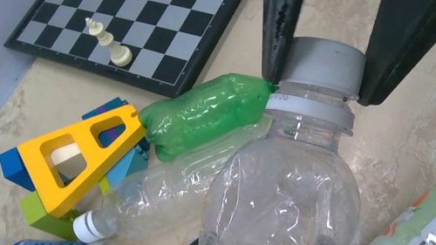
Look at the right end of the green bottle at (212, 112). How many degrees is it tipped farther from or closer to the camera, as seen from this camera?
4 deg farther
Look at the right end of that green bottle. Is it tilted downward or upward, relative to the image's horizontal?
Up
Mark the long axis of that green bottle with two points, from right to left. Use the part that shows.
(273, 84) and (148, 141)
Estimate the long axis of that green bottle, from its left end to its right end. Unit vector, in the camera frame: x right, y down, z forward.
(0.90, -0.43, 0.08)
